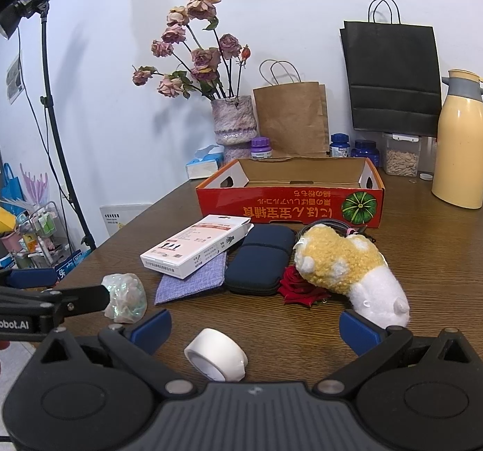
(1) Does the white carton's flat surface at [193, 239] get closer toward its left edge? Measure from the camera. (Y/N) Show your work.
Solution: Normal (right, down, forward): x=-0.19, y=-0.92, z=-0.35
Result: N
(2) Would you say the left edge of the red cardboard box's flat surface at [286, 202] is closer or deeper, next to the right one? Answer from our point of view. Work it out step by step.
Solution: Normal (right, down, forward): x=-0.31, y=0.50, z=-0.81
Result: deeper
